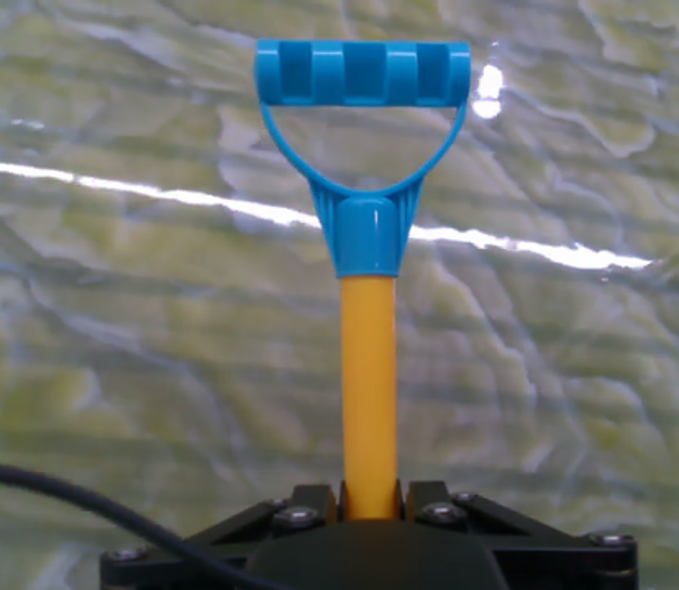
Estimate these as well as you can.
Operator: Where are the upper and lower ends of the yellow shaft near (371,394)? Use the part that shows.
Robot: (366,276) and (375,519)
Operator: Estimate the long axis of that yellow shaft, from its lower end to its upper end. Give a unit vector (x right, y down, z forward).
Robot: [-0.03, -1.00, 0.08]
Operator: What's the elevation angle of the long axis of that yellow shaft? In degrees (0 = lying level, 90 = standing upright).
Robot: 18 deg.
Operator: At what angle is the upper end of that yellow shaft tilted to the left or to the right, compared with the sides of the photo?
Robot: Left by 2 deg.
